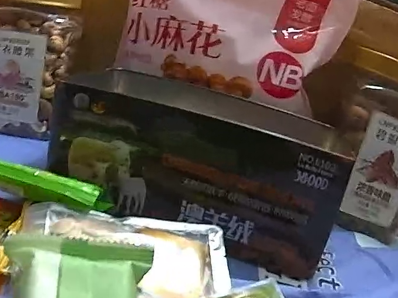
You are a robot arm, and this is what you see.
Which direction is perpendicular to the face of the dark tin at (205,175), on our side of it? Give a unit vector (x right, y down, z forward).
[-0.18, 0.21, -0.96]
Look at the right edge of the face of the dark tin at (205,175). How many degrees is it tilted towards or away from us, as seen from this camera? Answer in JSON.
{"direction": "towards", "degrees": 10}
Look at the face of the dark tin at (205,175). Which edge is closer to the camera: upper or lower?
The upper edge
